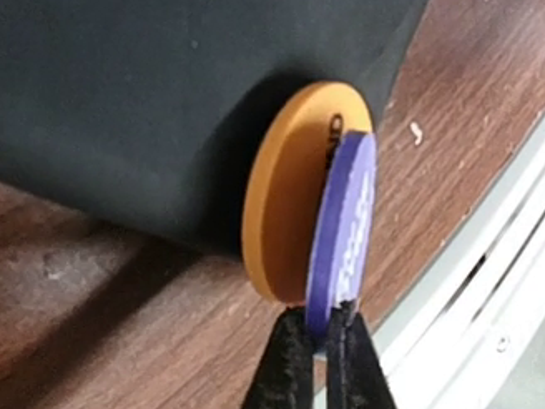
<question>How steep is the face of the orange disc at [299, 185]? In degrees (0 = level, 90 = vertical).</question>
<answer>6 degrees</answer>
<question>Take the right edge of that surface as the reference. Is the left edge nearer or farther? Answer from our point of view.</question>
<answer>Nearer</answer>
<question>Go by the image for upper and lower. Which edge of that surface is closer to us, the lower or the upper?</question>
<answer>The upper edge</answer>
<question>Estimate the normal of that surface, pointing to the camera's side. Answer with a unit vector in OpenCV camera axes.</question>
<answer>(0.73, 0.22, -0.64)</answer>
